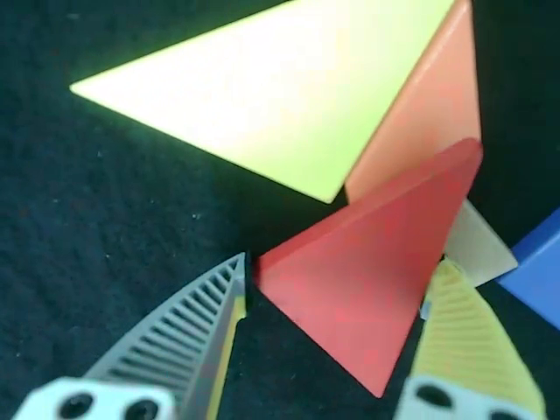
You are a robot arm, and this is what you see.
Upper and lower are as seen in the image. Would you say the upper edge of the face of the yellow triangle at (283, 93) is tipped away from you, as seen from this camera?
Nope.
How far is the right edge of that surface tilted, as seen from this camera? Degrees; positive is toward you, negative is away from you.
-2
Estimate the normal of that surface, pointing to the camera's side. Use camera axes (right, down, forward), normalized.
(0.03, 0.42, -0.91)
